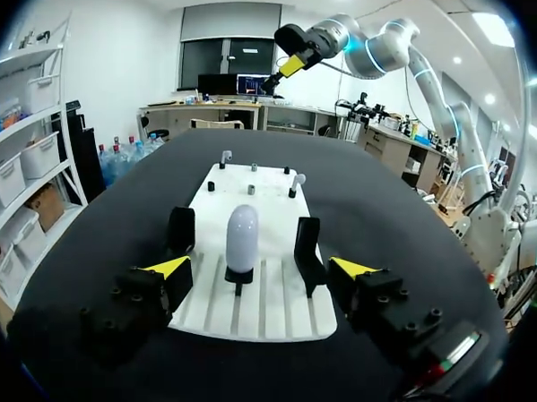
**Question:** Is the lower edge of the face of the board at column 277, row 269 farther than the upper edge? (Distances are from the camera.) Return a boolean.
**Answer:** false

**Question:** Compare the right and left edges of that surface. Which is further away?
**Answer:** the right edge

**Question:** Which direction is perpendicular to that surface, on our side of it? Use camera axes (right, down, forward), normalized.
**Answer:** x=0.11, y=-0.84, z=-0.54

